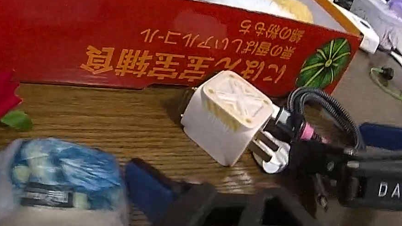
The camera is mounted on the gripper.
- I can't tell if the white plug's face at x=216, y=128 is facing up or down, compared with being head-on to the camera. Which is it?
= down
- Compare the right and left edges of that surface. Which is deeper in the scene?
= the left edge
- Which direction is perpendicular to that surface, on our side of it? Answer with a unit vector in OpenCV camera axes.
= x=-0.53, y=0.36, z=-0.77
